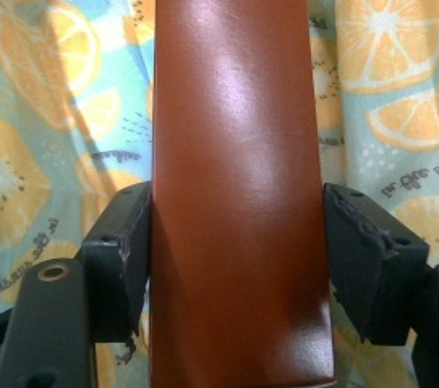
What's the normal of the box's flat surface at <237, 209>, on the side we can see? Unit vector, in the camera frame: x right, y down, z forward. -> [0.09, -0.21, -0.97]
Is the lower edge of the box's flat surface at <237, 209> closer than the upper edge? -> yes
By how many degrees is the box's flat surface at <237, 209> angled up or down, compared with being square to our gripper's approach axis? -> 30 deg up
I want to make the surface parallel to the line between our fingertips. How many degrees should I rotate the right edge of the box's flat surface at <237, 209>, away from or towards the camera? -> turn it 2 deg towards the camera
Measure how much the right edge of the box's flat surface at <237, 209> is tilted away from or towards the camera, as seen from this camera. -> 8 deg away from the camera
